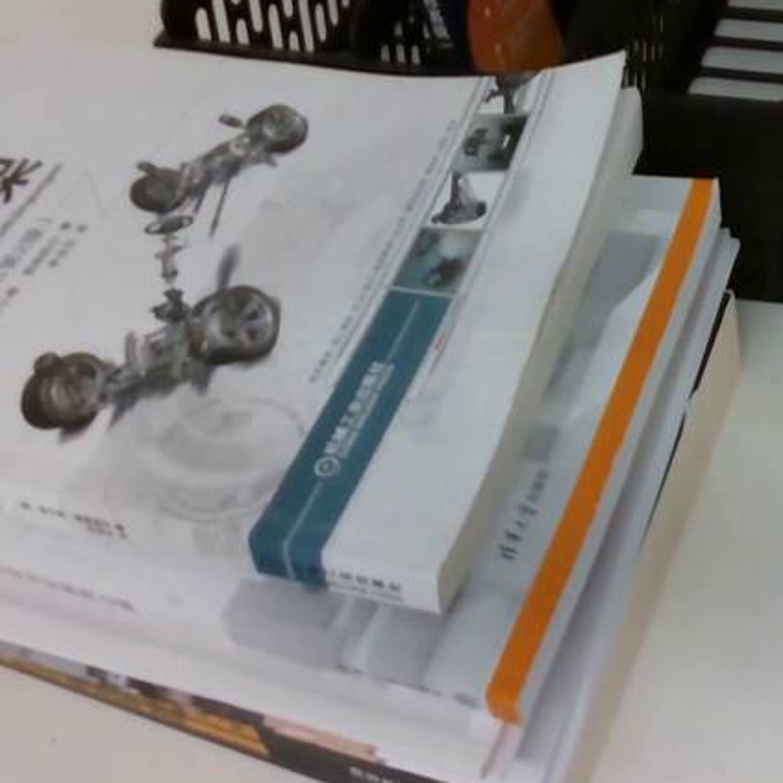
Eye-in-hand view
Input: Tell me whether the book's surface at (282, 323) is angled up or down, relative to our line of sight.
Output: up
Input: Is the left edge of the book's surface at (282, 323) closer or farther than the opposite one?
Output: farther
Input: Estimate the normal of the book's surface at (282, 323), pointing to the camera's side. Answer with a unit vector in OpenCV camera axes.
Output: [-0.25, -0.62, -0.75]
